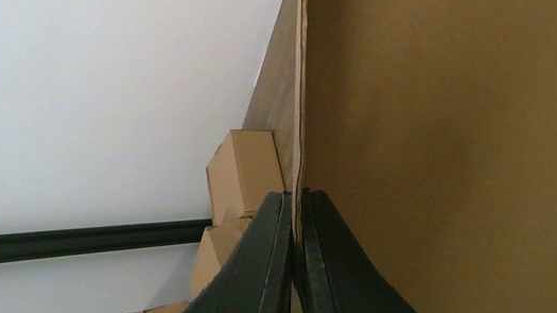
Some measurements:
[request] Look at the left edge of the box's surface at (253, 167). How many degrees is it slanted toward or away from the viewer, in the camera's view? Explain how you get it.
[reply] Normal (right, down, forward): (0.42, -0.45, -0.79)
Result: 24° toward.
